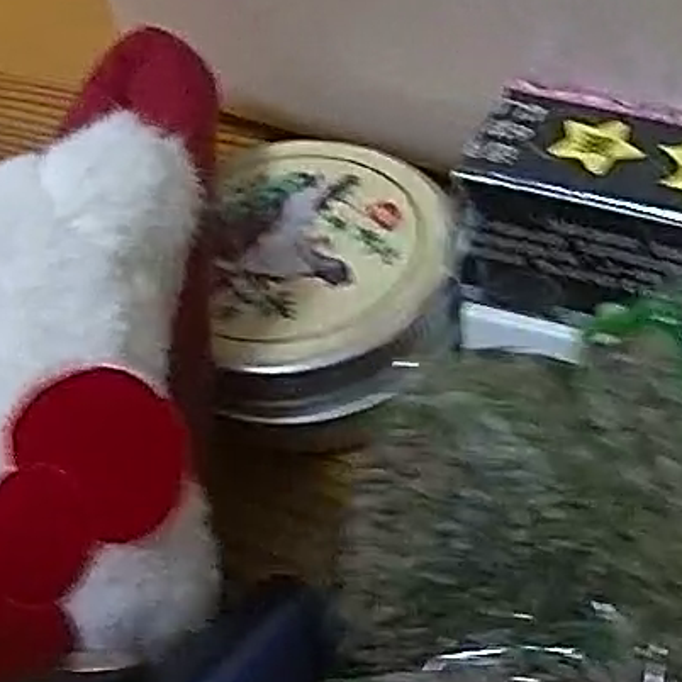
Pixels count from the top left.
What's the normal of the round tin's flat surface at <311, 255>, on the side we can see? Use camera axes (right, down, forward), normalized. (-0.15, -0.66, -0.74)
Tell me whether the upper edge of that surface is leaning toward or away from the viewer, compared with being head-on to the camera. away
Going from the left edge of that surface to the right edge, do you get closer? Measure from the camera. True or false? true
